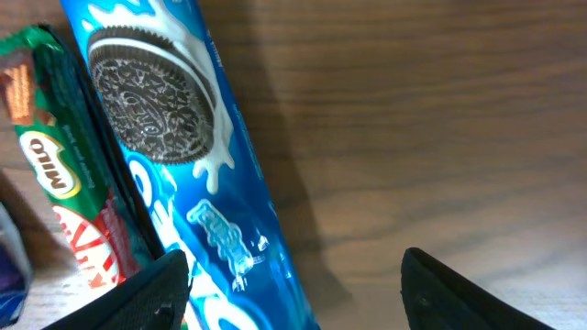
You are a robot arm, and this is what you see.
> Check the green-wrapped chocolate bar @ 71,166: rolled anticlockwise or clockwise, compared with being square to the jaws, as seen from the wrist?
anticlockwise
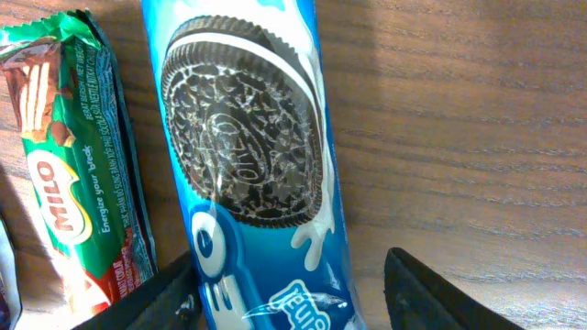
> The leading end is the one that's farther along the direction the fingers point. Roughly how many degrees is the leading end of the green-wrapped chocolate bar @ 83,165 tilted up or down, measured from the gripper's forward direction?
70 degrees up
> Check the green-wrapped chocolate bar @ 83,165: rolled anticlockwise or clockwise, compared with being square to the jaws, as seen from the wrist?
anticlockwise
